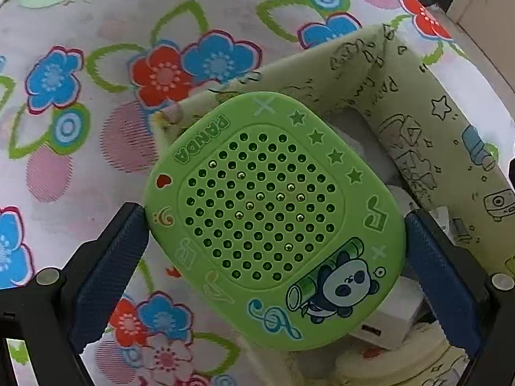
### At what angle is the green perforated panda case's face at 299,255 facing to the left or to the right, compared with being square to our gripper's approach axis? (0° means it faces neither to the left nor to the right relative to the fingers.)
2 degrees left

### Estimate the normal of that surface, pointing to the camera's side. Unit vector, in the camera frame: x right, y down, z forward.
(-0.06, -0.08, -1.00)

